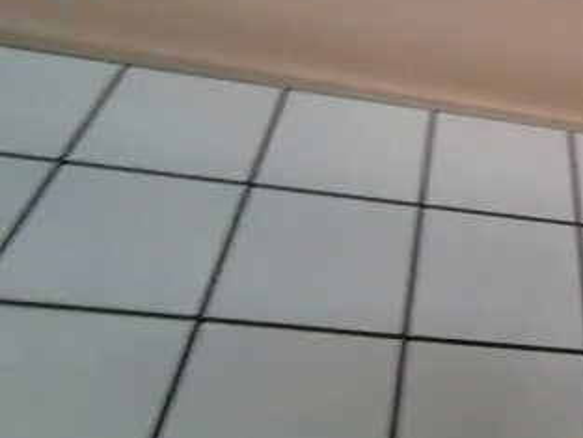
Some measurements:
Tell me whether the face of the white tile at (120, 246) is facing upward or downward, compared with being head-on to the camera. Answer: Up.
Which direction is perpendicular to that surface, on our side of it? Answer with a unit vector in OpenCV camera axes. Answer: [-0.03, -0.71, -0.70]
